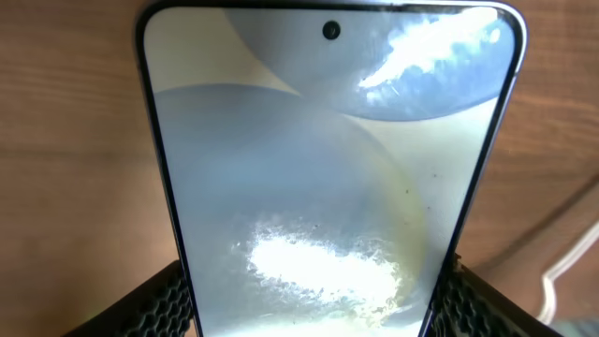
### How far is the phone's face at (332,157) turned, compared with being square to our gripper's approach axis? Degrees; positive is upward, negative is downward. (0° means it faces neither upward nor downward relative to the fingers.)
-2

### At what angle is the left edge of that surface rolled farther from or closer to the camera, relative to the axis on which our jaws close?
1° farther.

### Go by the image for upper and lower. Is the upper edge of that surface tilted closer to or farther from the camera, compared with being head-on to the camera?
Closer.

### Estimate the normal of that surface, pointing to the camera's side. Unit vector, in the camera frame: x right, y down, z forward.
(-0.02, 0.46, -0.89)

